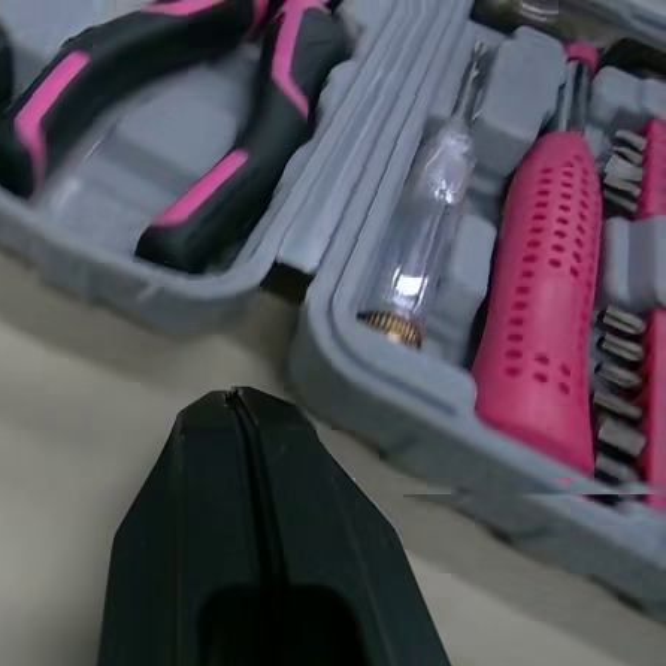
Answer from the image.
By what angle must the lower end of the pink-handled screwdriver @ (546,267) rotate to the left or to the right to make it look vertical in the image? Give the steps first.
Ends: lower (523,465); upper (571,45)
Result: Turn it 7° to the right
